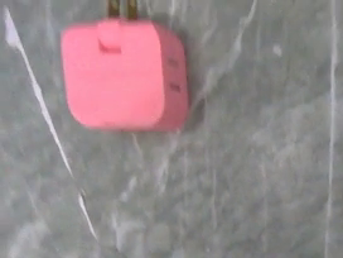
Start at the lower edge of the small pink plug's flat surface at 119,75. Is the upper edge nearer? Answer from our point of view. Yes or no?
no
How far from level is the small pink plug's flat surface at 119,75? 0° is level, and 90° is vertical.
1°
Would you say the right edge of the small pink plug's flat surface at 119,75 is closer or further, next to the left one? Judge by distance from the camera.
closer
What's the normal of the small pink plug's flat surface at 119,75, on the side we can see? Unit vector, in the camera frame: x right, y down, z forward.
x=-0.69, y=-0.08, z=-0.71
